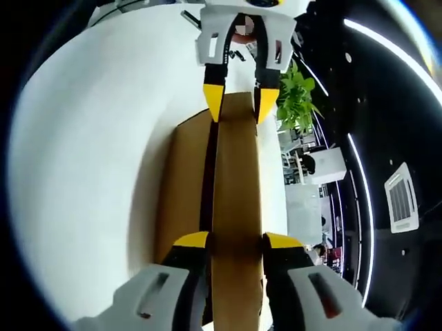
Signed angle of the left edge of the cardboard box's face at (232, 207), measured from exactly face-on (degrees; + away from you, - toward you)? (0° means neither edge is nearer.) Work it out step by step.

Normal (right, down, forward): (-0.20, -0.49, -0.85)
Result: 8

